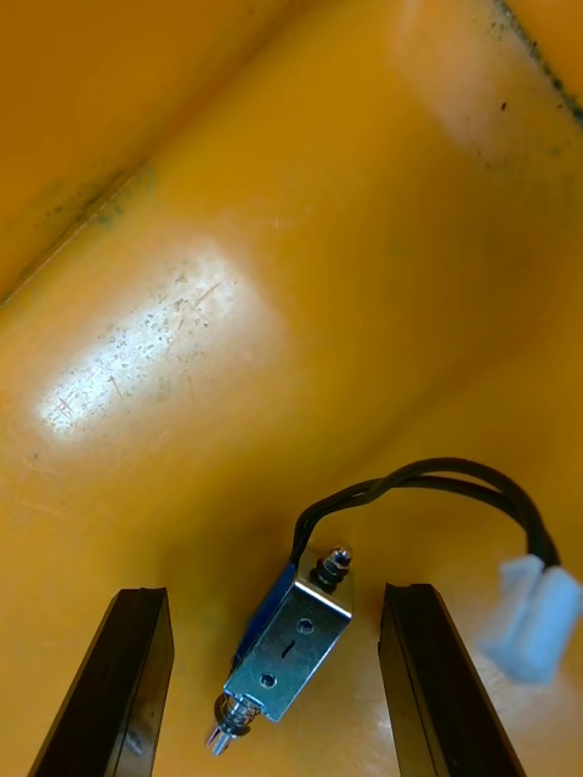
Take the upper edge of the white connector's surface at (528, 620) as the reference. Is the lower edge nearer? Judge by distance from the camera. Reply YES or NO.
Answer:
NO
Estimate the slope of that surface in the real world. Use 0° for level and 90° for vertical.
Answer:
2 degrees
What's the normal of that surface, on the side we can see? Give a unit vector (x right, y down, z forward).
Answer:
[-0.09, 0.22, -0.97]
